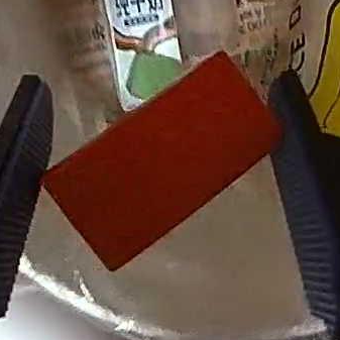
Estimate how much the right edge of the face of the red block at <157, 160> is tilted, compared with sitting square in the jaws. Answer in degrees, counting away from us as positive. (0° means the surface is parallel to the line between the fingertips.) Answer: 5
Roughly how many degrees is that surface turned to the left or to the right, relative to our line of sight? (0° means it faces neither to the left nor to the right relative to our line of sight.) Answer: 6 degrees to the right
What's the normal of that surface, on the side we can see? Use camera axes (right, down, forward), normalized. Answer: x=0.12, y=-0.06, z=-0.99
